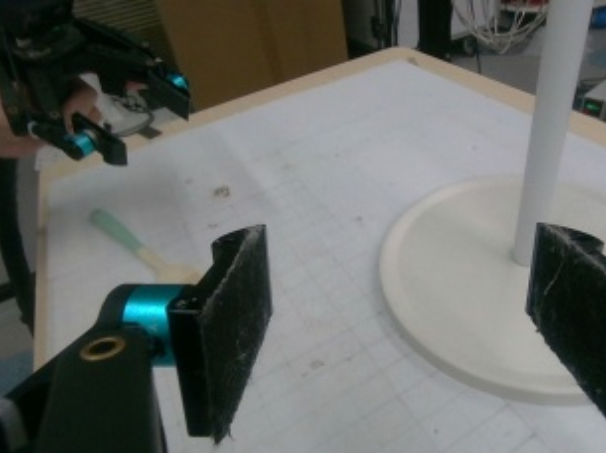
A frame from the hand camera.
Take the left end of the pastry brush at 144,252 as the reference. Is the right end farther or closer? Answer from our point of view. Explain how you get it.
Ends: right 191,288; left 92,213
Axis, left to right (right, down, forward): x=0.69, y=0.33, z=-0.65
Result: closer
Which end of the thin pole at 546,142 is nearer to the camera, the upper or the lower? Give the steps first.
Ends: lower 521,266; upper 575,0
Axis, upper to lower (right, down, forward): x=0.17, y=0.78, z=0.60
Result: the upper end
